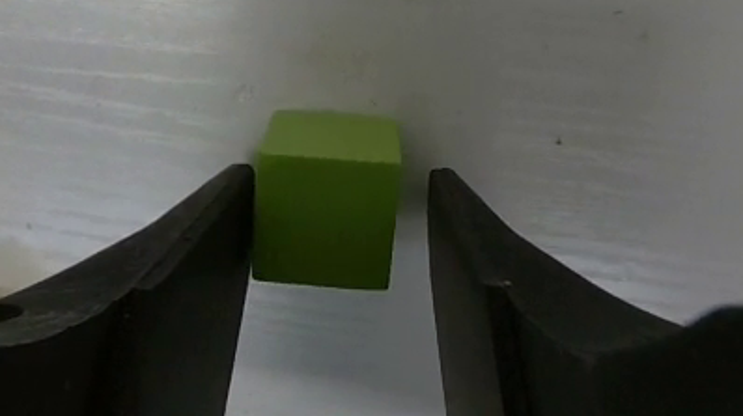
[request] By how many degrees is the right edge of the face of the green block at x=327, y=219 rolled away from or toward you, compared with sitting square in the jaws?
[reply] 1° toward
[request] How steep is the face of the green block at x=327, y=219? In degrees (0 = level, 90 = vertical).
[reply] 2°
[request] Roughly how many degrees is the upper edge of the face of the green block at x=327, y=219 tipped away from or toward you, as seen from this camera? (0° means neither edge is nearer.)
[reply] 27° toward
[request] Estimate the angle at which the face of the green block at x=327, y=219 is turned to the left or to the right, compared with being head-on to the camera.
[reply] 5° left
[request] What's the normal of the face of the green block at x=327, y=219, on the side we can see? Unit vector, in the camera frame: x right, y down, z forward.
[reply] [-0.03, 0.45, -0.89]
